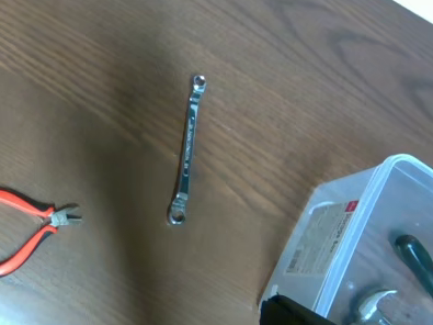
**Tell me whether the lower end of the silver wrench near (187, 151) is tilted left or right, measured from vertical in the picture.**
left

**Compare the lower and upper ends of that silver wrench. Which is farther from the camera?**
the upper end

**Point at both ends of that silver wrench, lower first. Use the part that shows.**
(176, 224) and (198, 75)

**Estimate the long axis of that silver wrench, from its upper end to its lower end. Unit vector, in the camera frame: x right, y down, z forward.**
x=-0.10, y=0.94, z=-0.33

